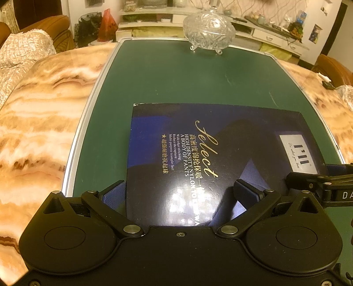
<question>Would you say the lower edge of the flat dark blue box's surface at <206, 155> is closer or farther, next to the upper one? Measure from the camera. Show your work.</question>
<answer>Normal (right, down, forward): (0.09, -0.53, -0.84)
Result: Closer.</answer>
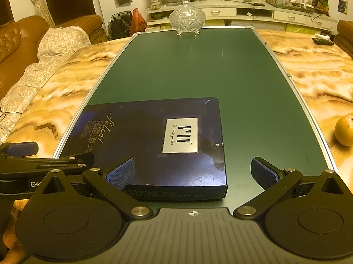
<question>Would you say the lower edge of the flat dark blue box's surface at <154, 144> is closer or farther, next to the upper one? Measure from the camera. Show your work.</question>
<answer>Normal (right, down, forward): (-0.13, -0.63, -0.77)
Result: Closer.</answer>
